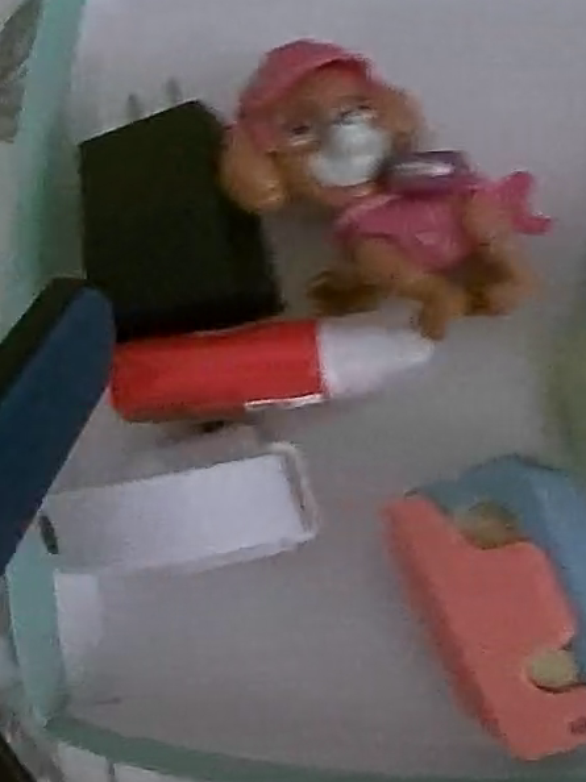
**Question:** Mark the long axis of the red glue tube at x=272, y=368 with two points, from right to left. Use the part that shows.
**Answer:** x=436, y=344 and x=108, y=382

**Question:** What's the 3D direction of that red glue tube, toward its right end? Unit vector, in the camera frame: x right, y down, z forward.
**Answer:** (0.98, -0.13, -0.17)

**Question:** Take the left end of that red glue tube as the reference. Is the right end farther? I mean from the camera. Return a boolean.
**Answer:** False

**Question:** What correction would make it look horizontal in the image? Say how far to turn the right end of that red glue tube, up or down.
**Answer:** Turn it down by 7°

